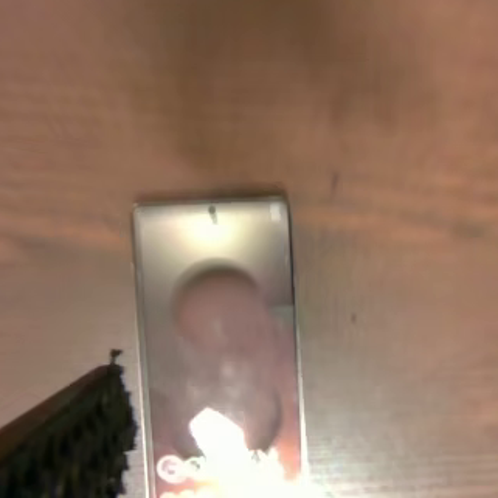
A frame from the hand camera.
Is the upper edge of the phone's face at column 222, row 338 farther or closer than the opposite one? closer
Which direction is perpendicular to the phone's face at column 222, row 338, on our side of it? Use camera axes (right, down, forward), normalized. (0.00, 0.07, -1.00)
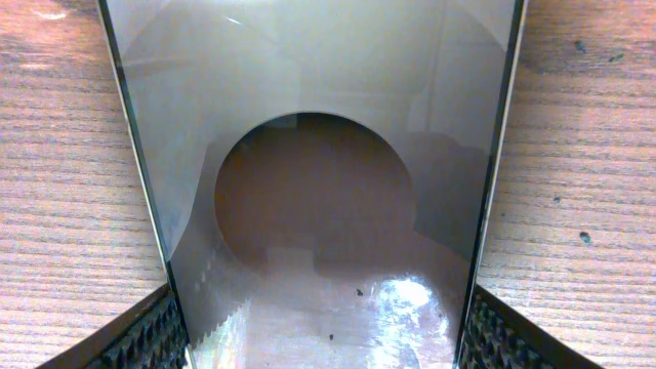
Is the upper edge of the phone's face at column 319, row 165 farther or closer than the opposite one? closer
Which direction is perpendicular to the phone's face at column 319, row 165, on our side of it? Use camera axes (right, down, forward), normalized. (-0.03, 0.37, -0.93)
